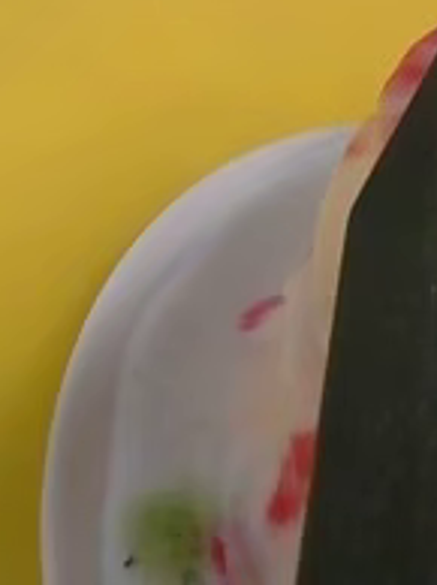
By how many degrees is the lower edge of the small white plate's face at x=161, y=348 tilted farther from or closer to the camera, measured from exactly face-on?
30° closer
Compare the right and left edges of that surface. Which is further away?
right
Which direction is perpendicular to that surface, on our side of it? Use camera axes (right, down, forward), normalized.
[0.21, -0.53, -0.82]
